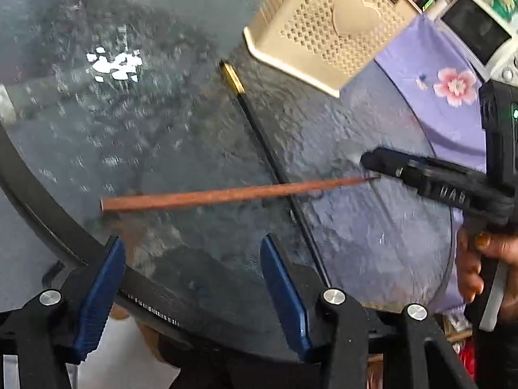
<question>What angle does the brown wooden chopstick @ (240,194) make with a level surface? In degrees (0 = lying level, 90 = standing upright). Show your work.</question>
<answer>Ends: right (377,177); left (100,206)
Axis, left to right (right, down, forward): x=0.76, y=-0.08, z=0.65
Up: x=0.56, y=-0.46, z=-0.69
Result: 1°</answer>
